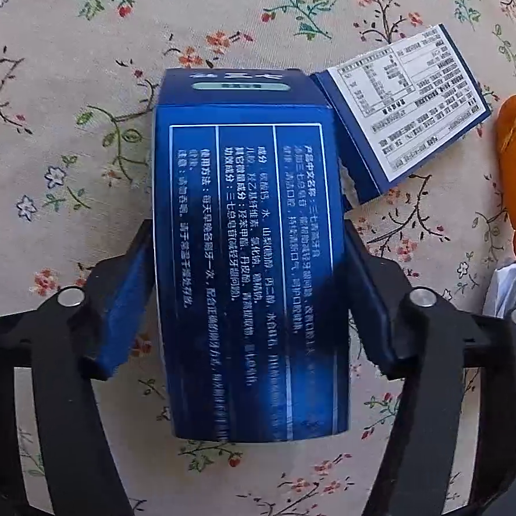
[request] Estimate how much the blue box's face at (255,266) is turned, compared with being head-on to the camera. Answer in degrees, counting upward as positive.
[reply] -4
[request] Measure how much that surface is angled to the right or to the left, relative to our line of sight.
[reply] 5 degrees to the right
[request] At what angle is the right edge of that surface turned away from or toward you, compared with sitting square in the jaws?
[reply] 3 degrees away from me
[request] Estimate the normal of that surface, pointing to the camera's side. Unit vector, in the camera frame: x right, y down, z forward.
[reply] (0.09, 0.05, -0.99)
